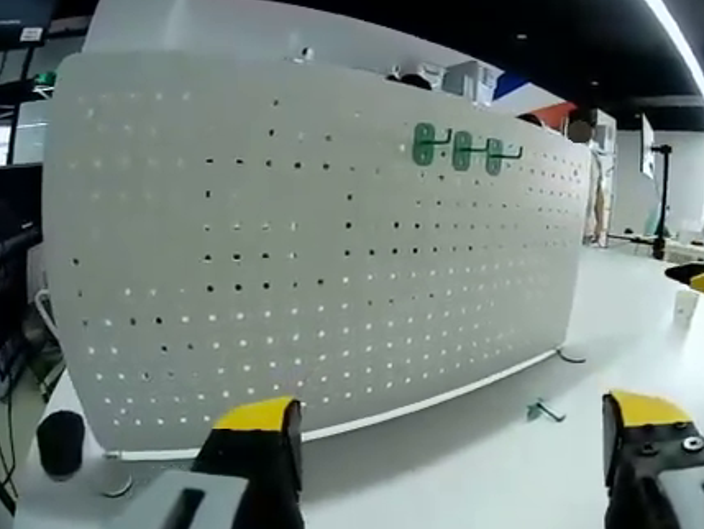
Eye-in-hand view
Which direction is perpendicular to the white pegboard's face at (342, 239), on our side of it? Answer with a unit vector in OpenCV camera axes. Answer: [0.39, 0.23, -0.89]
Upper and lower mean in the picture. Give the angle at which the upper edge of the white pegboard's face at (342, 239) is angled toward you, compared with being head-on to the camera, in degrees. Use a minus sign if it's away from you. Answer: 10
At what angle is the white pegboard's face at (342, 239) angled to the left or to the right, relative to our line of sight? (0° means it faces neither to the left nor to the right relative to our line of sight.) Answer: 22° to the right.
